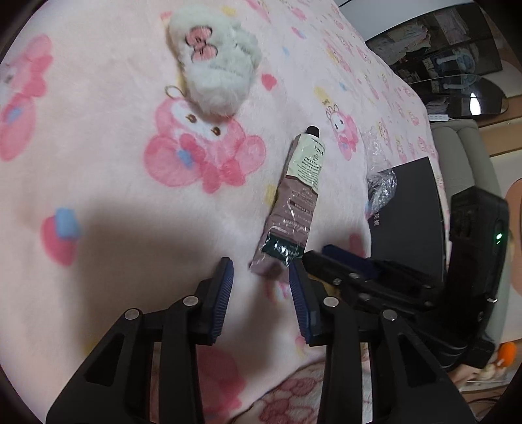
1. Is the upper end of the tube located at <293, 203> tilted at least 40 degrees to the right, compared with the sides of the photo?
no
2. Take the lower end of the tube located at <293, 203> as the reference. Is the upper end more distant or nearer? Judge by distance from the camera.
more distant
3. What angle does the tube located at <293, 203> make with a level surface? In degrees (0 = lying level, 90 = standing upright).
1 degree
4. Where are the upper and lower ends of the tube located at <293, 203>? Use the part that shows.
<314, 126> and <269, 279>
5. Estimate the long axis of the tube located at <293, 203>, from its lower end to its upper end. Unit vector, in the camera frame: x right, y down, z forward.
x=0.32, y=-0.89, z=0.34
